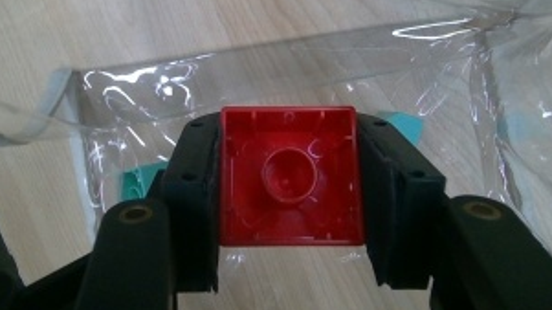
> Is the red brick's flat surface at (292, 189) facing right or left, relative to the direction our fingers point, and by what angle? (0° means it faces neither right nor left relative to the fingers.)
4 deg left
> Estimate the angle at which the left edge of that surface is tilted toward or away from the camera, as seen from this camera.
2 deg toward
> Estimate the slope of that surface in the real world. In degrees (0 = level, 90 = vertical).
21 deg
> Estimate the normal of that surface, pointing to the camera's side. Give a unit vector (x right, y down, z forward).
x=0.00, y=-0.21, z=-0.98
